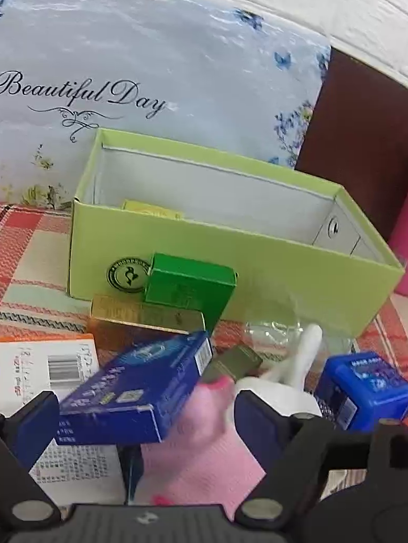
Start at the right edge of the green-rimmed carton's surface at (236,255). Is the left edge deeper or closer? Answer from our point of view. Closer.
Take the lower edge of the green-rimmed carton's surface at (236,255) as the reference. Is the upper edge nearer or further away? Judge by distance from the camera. Nearer.
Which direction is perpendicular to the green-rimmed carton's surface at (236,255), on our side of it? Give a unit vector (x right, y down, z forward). [0.09, 0.61, -0.79]
